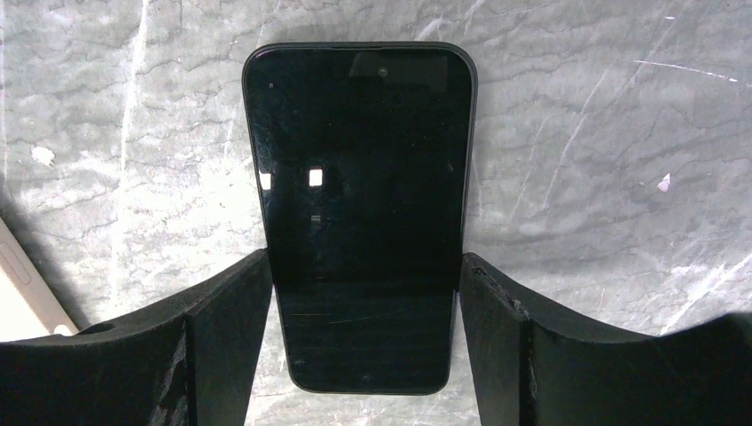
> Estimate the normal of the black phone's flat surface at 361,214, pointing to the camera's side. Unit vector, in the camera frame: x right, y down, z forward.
x=-0.03, y=0.42, z=-0.91
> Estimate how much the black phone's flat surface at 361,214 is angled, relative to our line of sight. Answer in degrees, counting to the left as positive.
4
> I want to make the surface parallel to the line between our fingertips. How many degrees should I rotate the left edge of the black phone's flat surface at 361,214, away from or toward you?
Turn it toward me by 1 degree
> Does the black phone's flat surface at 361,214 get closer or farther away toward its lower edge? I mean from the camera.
Farther away
